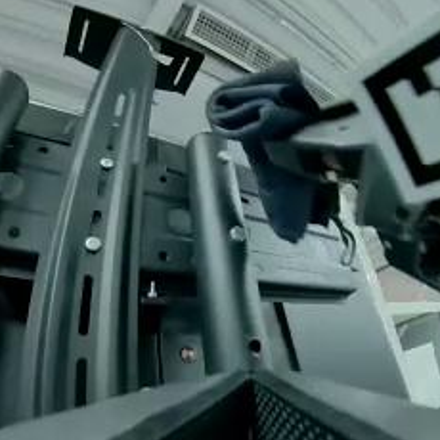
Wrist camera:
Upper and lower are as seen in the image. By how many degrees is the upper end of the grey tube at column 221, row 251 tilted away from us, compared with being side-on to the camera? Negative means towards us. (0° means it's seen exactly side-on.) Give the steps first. Ends: upper column 204, row 134; lower column 239, row 369
Axis, lower to upper (right, down, forward): x=-0.12, y=-0.83, z=0.55
Result: 33
